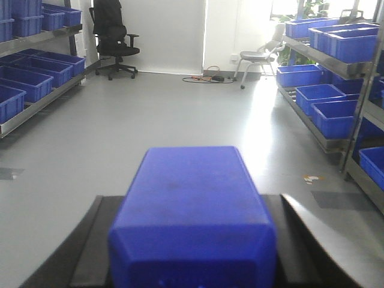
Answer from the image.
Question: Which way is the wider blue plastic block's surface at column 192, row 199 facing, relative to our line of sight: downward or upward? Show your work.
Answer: Normal (right, down, forward): x=-0.05, y=-0.92, z=-0.39
Result: Up

